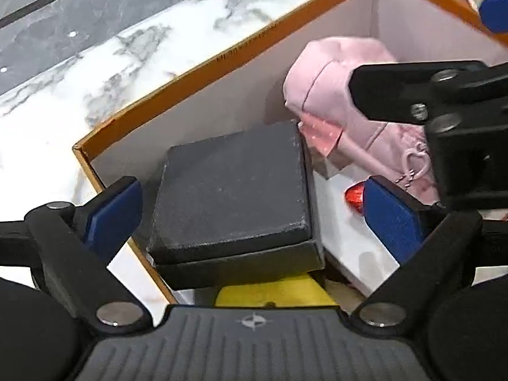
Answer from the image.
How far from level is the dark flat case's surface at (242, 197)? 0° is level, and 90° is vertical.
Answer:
15 deg
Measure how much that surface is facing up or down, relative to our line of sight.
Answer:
Up by 40 deg
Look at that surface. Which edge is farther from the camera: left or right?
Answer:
The left edge
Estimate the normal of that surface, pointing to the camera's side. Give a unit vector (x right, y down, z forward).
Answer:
x=-0.25, y=-0.64, z=-0.73
